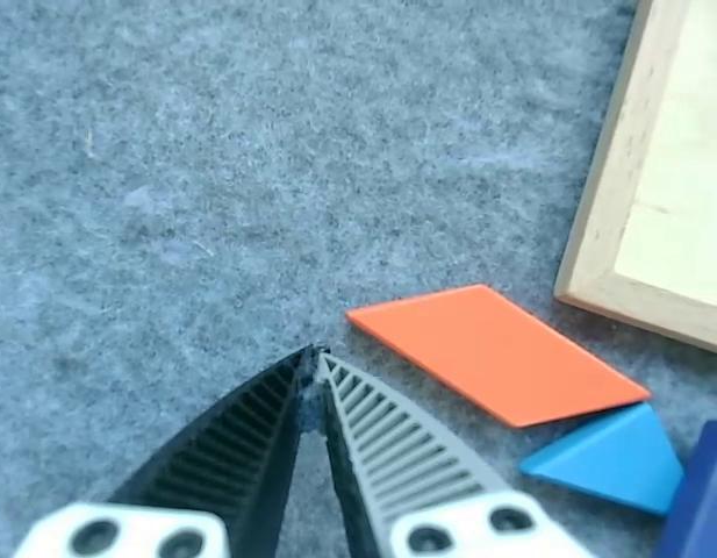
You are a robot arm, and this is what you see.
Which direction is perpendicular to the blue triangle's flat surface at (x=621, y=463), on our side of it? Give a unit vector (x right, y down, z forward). x=0.05, y=-0.17, z=-0.98
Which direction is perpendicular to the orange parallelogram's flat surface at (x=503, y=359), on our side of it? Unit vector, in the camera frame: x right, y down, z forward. x=0.04, y=-0.09, z=-1.00
